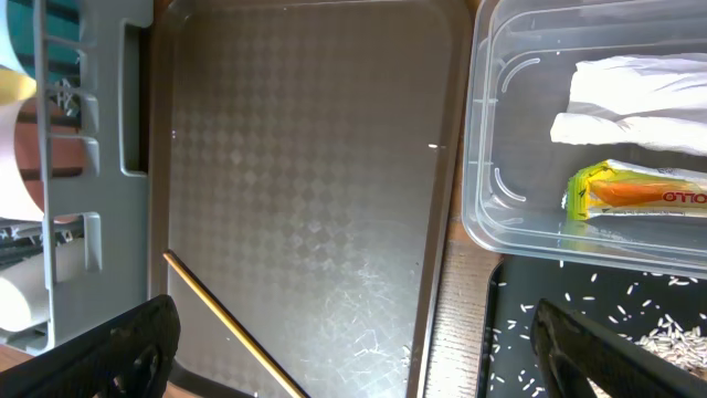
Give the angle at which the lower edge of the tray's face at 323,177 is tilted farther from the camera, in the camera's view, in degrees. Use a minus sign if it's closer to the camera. 3
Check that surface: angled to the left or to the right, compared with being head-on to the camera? Left
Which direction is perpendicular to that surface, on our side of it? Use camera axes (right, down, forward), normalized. x=-0.33, y=0.10, z=-0.94
